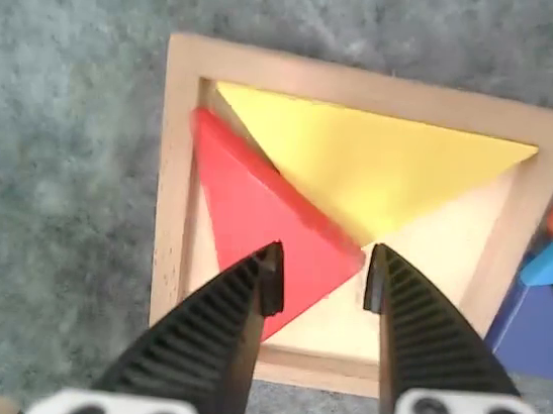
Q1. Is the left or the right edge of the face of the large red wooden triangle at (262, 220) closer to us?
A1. Right.

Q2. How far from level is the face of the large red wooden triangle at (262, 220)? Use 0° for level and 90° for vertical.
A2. 9°.

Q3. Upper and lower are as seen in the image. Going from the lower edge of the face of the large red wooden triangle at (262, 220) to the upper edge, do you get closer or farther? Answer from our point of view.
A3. Closer.

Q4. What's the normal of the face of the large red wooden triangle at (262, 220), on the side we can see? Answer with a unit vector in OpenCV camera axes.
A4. (-0.28, 0.48, -0.83)

